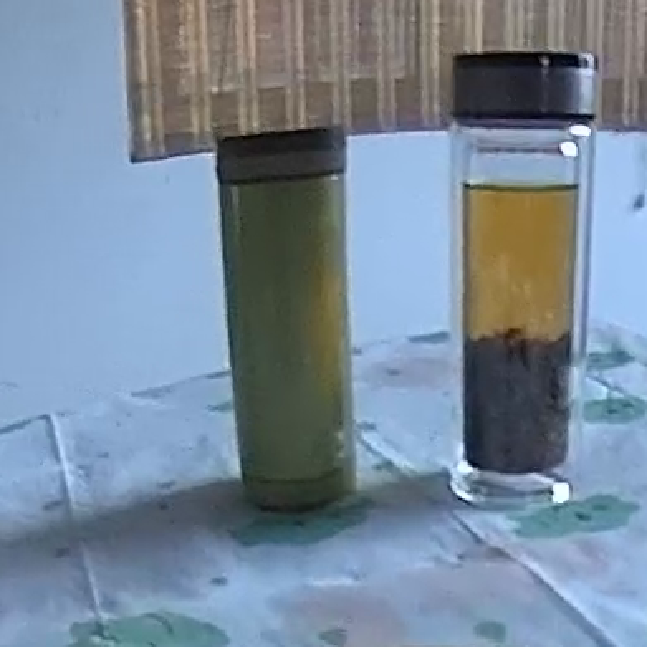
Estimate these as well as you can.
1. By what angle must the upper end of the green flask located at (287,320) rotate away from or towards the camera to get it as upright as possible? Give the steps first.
Ends: upper (278,131); lower (303,511)
Axis, lower to upper (right, down, forward): x=-0.07, y=-0.98, z=-0.19
Up: x=-0.07, y=-0.97, z=-0.22
Result: turn it 2 degrees towards the camera
